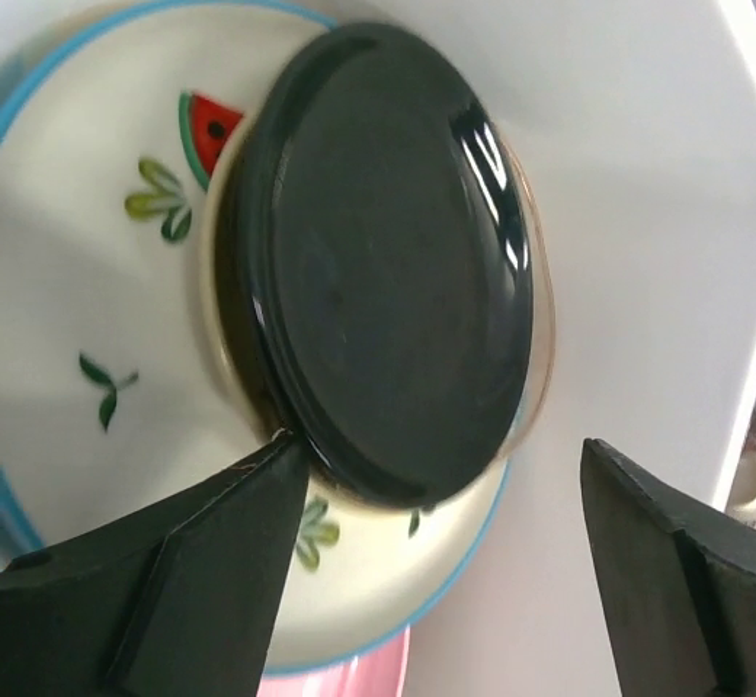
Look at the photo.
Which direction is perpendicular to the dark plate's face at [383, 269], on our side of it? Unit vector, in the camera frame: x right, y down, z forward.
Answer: x=0.69, y=-0.01, z=-0.73
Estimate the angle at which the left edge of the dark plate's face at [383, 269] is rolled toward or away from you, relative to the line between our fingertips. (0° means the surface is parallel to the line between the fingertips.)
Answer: toward by 52 deg
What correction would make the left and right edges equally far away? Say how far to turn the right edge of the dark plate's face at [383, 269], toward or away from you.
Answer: turn it toward me by 44 deg
